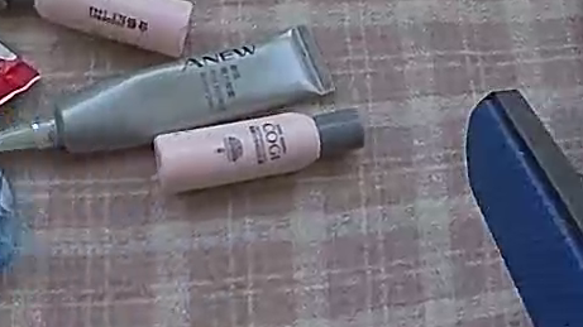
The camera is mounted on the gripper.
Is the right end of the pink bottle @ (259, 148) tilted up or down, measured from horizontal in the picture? up
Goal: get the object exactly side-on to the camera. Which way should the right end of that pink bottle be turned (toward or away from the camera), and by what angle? turn it toward the camera by 16 deg
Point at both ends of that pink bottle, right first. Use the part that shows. (363, 124) and (154, 169)
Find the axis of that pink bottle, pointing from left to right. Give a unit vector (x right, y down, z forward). x=0.93, y=-0.21, z=0.31
